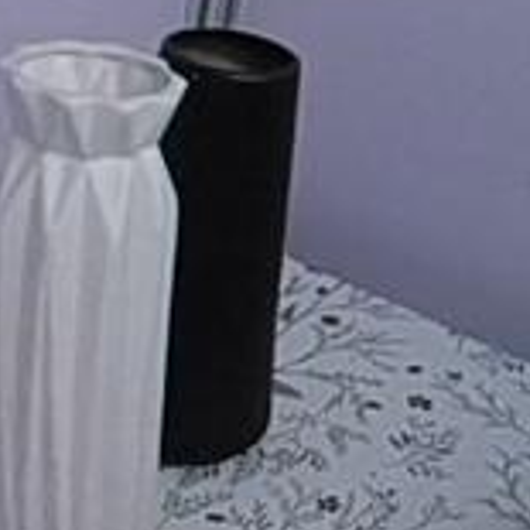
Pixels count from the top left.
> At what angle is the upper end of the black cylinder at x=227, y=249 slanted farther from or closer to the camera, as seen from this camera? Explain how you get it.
Ends: upper x=249, y=33; lower x=218, y=466
Axis, lower to upper (right, down, forward): (0.08, -0.91, -0.42)
Result: 25° closer
